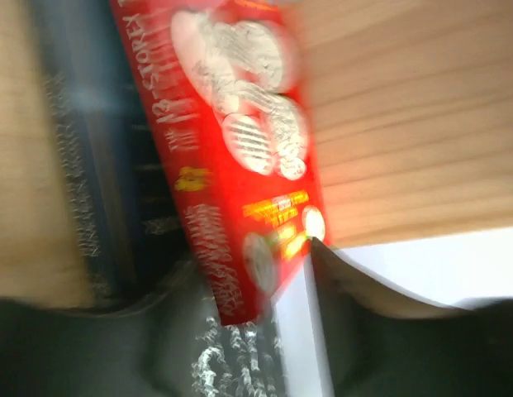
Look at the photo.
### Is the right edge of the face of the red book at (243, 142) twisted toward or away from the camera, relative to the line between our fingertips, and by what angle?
57° away from the camera.

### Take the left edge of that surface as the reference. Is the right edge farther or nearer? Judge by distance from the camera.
Farther.

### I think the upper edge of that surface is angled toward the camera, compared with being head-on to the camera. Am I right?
No.

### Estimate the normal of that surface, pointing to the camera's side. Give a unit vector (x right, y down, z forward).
x=0.83, y=-0.26, z=-0.49

